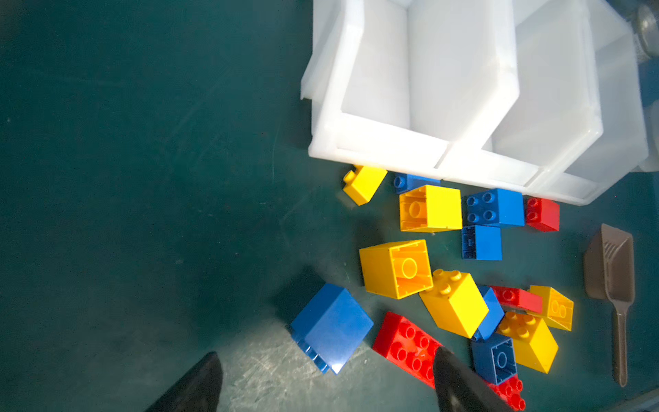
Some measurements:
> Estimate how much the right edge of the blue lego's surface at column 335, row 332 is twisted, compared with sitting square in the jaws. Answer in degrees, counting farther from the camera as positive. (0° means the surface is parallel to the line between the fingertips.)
20
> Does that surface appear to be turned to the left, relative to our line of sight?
No.
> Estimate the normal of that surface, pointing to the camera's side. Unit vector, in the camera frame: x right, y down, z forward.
x=0.36, y=-0.16, z=-0.92
